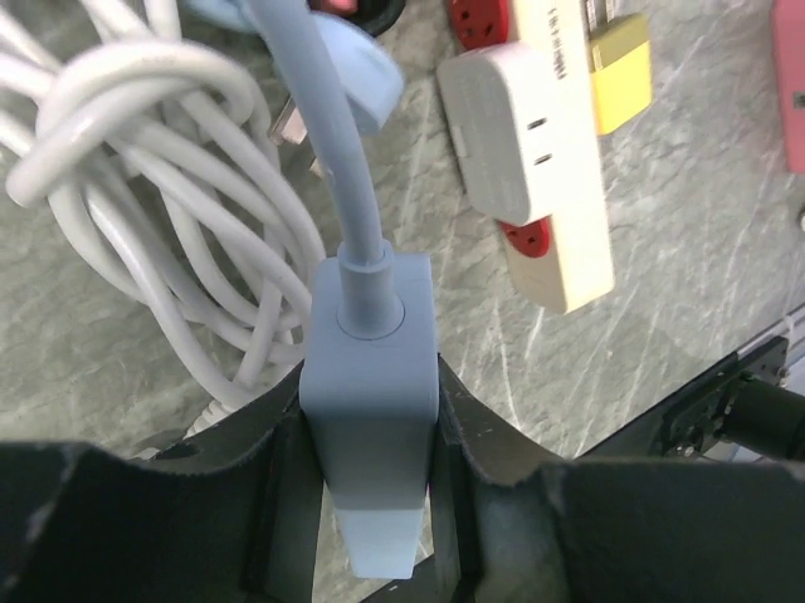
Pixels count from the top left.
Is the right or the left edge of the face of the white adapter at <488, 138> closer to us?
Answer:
Right.
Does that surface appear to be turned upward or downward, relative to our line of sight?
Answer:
Down.
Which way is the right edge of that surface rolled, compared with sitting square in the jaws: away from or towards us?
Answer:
Towards.
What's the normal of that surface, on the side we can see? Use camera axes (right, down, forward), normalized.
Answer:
x=-0.88, y=0.41, z=-0.22
